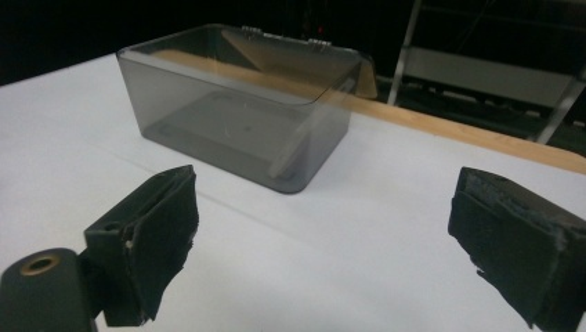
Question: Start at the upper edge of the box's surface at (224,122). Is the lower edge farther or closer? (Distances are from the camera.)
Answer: farther

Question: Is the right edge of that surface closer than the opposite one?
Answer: yes

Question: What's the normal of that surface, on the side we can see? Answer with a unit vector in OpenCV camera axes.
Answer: x=-0.46, y=0.53, z=-0.71

